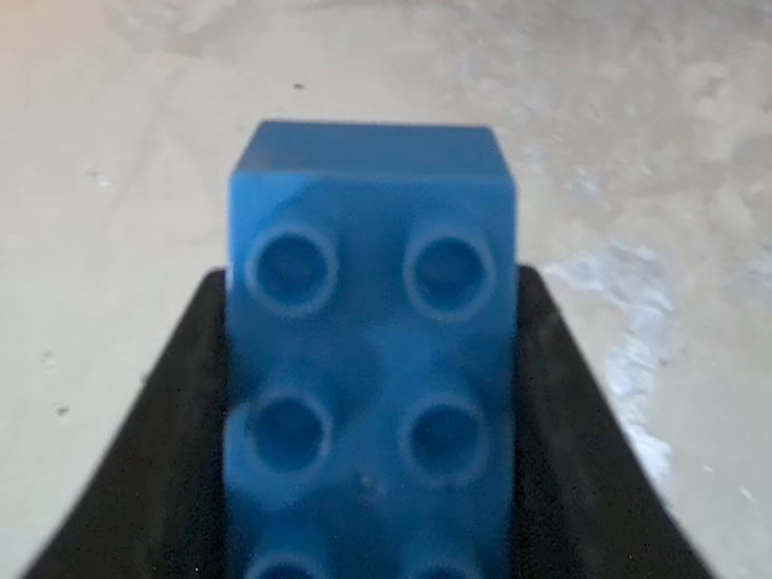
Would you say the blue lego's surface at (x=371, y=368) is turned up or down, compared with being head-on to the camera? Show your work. Normal (right, down, forward): [0.03, 0.37, -0.93]
Result: down
